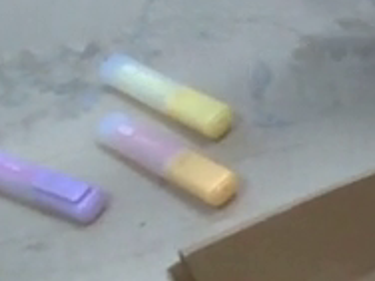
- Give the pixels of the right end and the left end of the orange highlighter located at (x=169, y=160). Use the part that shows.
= (x=235, y=194) and (x=100, y=123)
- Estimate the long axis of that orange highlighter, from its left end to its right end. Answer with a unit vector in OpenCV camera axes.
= [0.59, 0.28, -0.75]
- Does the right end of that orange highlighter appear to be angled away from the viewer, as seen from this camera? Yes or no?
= no
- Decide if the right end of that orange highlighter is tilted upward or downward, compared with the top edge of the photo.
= downward
